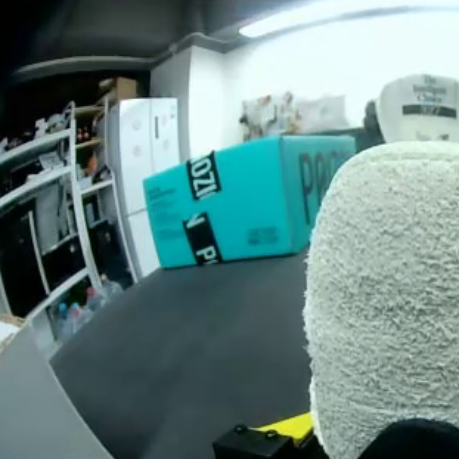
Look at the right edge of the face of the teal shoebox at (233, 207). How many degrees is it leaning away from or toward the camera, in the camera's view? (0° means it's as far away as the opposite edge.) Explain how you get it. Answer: Normal (right, down, forward): [-0.54, 0.28, -0.79]
Result: 34° toward the camera.
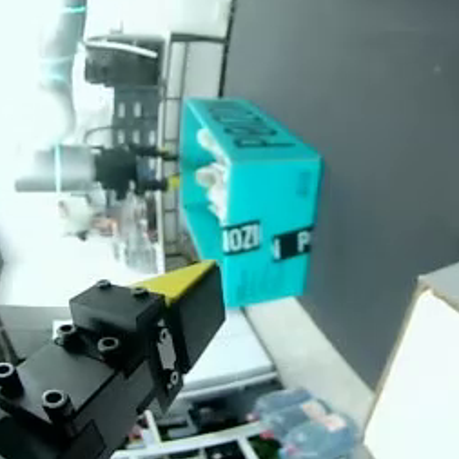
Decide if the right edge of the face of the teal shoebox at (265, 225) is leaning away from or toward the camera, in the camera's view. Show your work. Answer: Normal (right, down, forward): [0.31, 0.49, -0.81]
Result: Away from the camera.
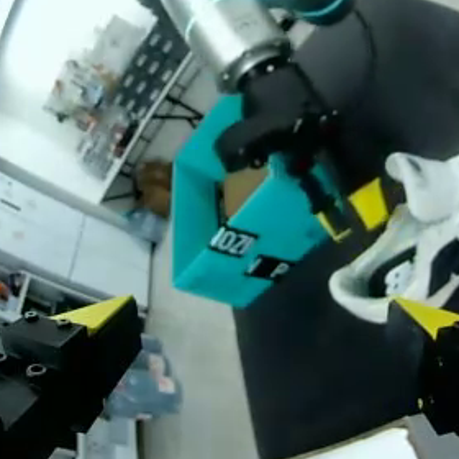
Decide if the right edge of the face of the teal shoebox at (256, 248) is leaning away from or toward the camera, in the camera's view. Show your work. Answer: Normal (right, down, forward): [0.13, 0.70, -0.71]
Result: Away from the camera.
